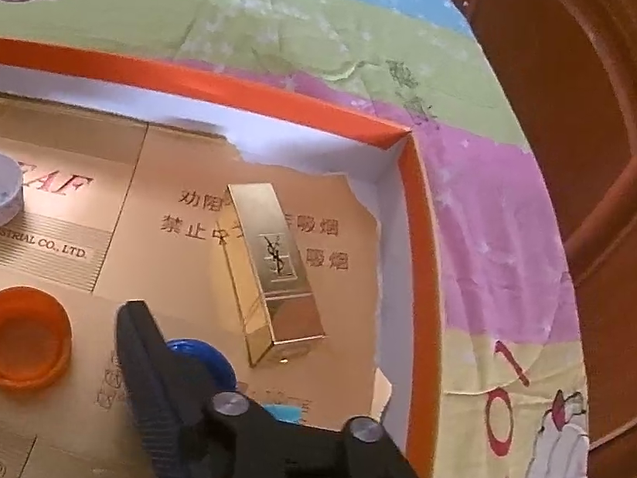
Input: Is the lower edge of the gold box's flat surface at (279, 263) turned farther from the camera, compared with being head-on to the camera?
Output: no
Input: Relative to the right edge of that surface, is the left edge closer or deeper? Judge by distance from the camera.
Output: closer
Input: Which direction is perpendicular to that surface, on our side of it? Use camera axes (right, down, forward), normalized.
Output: x=0.35, y=-0.58, z=-0.74
